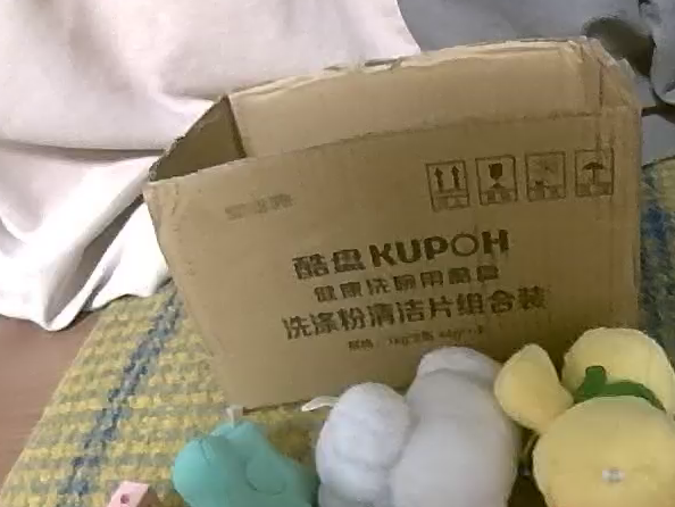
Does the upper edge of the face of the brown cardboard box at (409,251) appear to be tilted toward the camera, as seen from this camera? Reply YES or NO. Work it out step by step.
Normal (right, down, forward): (-0.15, 0.52, -0.84)
Result: YES
